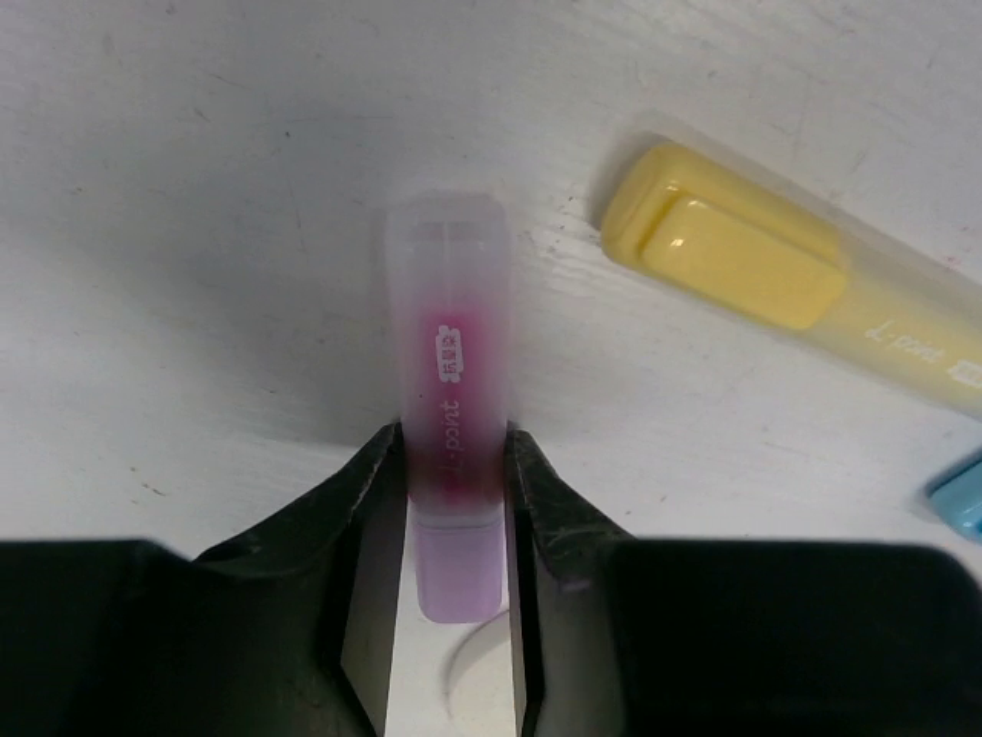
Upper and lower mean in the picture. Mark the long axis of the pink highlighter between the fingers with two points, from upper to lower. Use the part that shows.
column 447, row 195 and column 459, row 622
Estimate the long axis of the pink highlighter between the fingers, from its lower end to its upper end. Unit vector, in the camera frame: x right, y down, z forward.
[0.01, -0.87, -0.50]
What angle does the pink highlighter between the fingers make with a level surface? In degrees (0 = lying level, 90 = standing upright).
6°
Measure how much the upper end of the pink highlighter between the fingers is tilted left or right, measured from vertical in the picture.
2° left
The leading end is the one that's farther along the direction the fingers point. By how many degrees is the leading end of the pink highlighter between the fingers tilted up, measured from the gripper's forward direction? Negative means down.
70
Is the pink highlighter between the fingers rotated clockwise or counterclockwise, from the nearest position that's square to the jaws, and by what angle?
0°
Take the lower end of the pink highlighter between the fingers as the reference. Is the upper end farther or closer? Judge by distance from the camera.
closer
